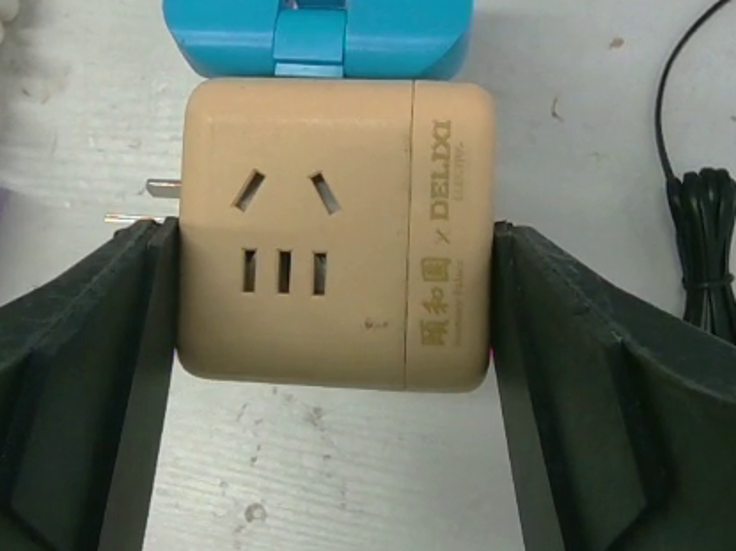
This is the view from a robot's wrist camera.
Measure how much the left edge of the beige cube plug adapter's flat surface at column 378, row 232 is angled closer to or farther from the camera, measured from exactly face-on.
4 deg farther.
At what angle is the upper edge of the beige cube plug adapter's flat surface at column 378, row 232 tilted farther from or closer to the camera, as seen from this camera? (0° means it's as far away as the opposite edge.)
4 deg closer.
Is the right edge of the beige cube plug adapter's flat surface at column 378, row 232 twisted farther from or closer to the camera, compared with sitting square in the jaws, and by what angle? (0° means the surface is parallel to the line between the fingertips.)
7 deg closer.
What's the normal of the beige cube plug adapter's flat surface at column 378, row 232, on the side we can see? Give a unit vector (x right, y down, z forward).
[-0.09, 0.13, -0.99]
